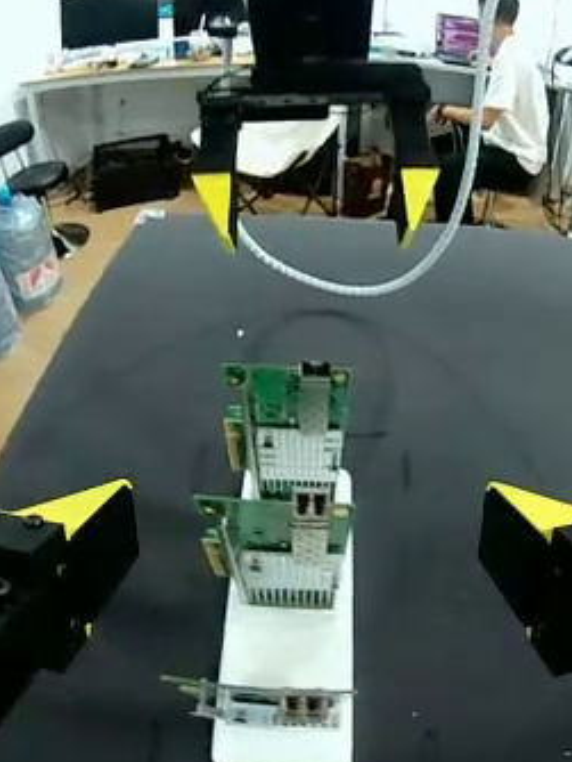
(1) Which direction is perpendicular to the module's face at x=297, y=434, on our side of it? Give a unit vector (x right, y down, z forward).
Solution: x=-0.08, y=0.70, z=-0.71
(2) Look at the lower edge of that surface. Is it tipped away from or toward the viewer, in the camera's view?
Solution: Away from the viewer.
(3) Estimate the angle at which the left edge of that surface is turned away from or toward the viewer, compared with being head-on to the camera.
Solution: 6° away from the viewer.
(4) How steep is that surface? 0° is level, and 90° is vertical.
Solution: 88°.
